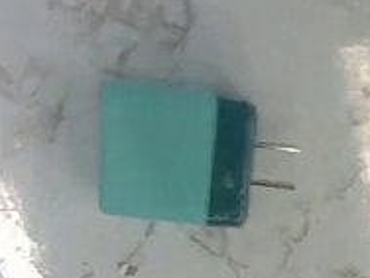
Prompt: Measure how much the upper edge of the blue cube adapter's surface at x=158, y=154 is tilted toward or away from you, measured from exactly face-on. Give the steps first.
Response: Normal (right, down, forward): (-0.04, 0.12, -0.99)
Result: toward me by 8°

